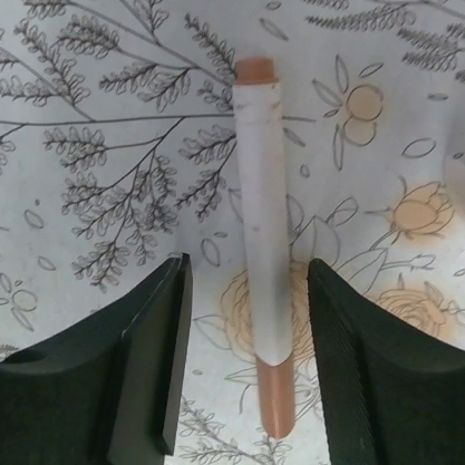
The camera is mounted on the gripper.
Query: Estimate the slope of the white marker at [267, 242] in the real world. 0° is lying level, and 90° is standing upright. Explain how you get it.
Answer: Ends: upper [257, 57]; lower [278, 438]
Axis, lower to upper (right, down, forward): [-0.07, -0.96, -0.27]
Up: [-0.06, 0.35, -0.93]
Result: 5°.
